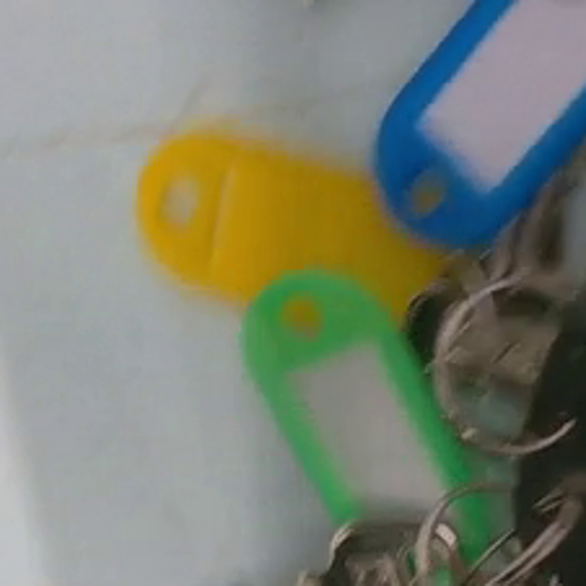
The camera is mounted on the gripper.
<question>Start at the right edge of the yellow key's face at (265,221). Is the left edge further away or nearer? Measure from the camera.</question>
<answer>Further away.</answer>
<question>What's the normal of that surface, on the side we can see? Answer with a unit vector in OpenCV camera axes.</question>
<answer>(-0.41, 0.02, -0.91)</answer>
